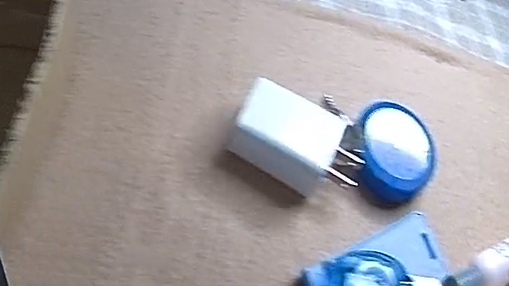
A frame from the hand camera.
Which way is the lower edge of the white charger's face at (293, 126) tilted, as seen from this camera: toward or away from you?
toward

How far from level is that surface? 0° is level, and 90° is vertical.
2°

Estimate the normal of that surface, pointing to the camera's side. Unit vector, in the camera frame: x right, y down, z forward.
(0.22, -0.53, -0.82)

